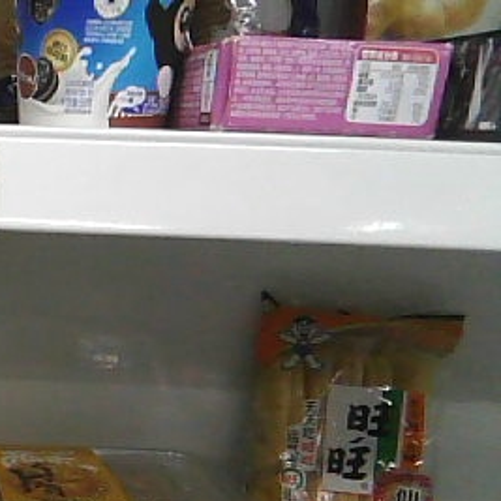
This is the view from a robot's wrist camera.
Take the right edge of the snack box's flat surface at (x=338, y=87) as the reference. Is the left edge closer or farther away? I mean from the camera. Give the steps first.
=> Normal (right, down, forward): (0.29, 0.14, -0.95)
Result: closer
